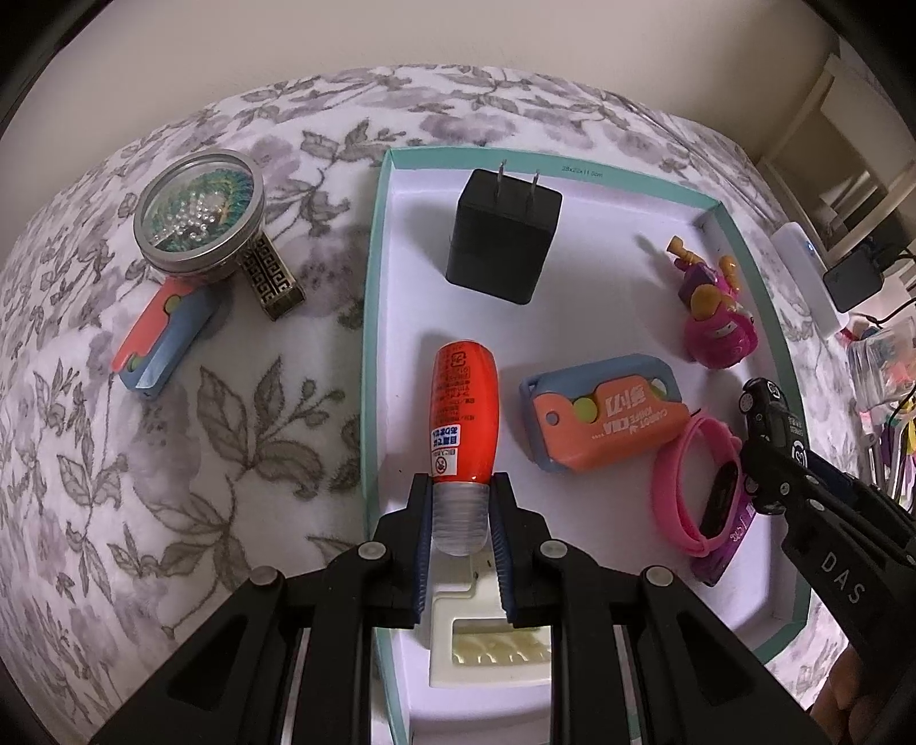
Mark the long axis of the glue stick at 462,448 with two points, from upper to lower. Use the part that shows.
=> 465,340 and 458,555
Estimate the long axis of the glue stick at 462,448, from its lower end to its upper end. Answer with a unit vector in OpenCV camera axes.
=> x=0.03, y=-0.94, z=0.35
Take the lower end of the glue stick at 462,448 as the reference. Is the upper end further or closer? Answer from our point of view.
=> Further
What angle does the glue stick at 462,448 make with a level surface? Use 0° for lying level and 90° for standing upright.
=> 0 deg
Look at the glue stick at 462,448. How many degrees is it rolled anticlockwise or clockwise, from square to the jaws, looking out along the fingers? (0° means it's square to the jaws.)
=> Clockwise by 2 deg
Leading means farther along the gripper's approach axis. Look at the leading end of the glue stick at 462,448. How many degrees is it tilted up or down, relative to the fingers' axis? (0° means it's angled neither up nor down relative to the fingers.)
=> Up by 58 deg
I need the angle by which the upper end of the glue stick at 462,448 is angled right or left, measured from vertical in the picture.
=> Right by 2 deg
